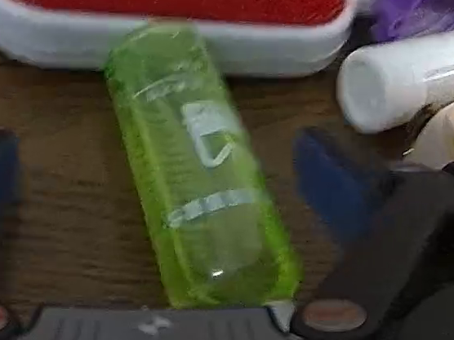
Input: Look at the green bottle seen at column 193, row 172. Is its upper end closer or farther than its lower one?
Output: Farther.
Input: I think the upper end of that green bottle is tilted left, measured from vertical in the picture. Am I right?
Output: Yes.
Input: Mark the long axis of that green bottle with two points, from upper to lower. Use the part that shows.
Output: column 142, row 26 and column 245, row 317
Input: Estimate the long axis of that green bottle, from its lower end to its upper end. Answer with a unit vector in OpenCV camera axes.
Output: x=-0.32, y=-0.83, z=0.45
